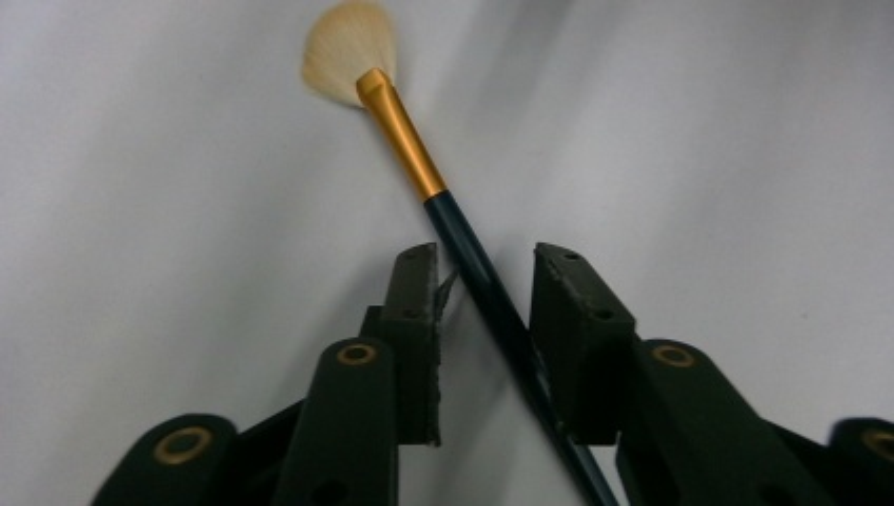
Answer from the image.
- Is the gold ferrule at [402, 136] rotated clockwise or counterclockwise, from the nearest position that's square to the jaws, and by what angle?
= Counterclockwise by 32°
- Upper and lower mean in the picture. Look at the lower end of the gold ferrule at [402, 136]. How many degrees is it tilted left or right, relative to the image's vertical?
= Right by 29°
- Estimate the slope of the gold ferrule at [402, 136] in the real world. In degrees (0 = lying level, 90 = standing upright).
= 1°
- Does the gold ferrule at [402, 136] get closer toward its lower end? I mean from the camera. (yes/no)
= Yes
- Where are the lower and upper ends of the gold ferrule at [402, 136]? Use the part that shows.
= [435, 194] and [366, 72]
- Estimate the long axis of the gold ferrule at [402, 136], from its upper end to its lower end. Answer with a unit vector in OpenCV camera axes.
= x=0.48, y=0.87, z=-0.08
